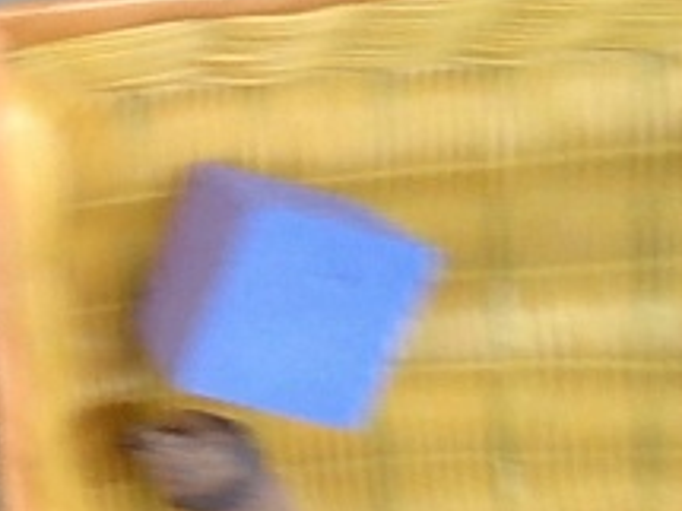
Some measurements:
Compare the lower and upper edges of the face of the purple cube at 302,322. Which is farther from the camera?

lower

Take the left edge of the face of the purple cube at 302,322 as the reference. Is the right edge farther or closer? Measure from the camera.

farther

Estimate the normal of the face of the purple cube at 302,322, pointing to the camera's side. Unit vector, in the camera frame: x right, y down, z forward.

(0.41, 0.19, -0.89)

